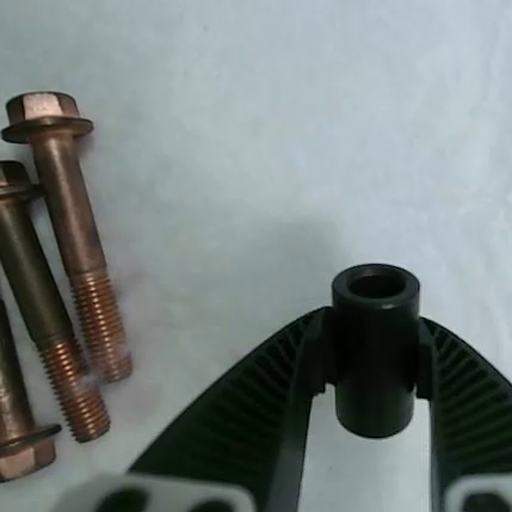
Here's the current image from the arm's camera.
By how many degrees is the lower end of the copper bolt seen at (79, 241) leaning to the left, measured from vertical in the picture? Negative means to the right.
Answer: -15
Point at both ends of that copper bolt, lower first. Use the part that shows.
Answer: (116, 380) and (40, 92)
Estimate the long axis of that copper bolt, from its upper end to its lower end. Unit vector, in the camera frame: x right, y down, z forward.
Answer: x=0.22, y=0.97, z=0.06
